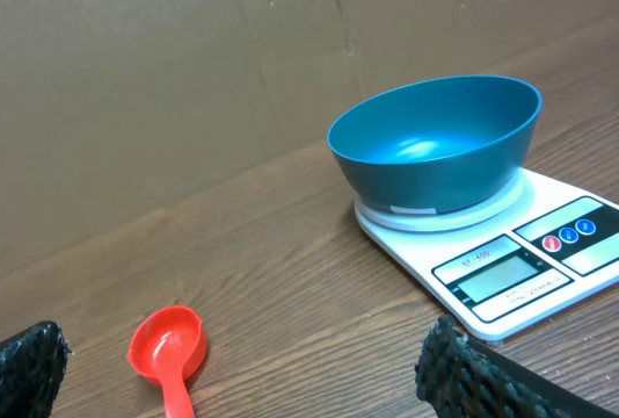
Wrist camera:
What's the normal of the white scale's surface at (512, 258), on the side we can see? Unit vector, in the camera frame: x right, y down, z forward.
[-0.22, -0.76, -0.61]
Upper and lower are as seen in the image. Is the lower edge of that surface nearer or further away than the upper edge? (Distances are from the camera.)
Nearer.
